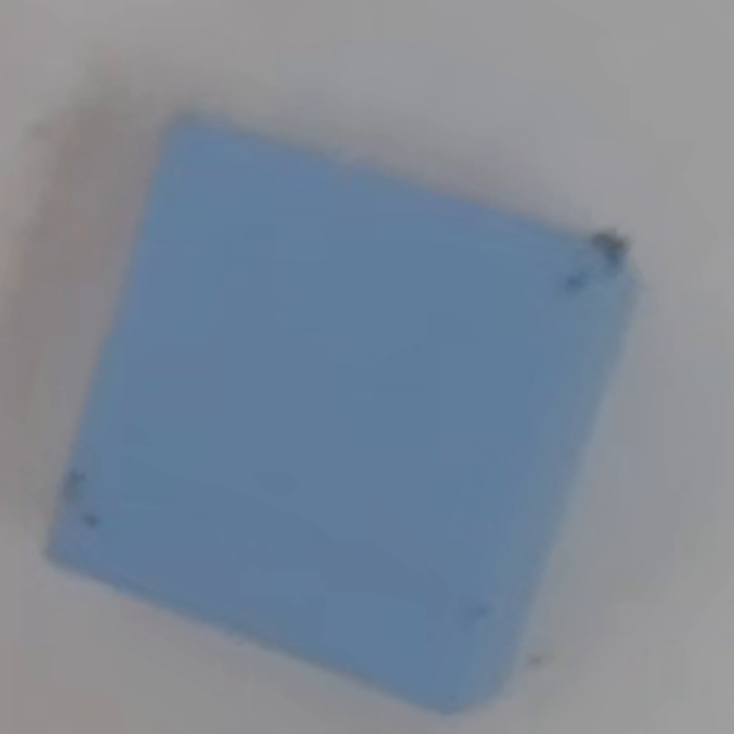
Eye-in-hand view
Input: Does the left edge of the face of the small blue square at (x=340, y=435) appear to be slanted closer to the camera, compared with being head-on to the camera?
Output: nope
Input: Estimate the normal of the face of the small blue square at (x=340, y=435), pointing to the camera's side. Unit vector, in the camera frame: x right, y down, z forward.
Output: x=-0.22, y=-0.05, z=-0.97
